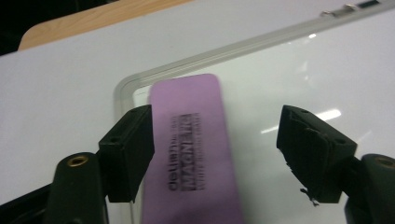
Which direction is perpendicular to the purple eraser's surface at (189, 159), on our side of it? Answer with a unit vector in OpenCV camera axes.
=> (-0.13, -0.49, -0.86)
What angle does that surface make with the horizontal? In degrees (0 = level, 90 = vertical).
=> 4 deg
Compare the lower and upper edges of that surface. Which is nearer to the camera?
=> Lower
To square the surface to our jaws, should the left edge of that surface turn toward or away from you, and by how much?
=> Turn it 7 deg toward me
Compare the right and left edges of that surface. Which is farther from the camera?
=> Left
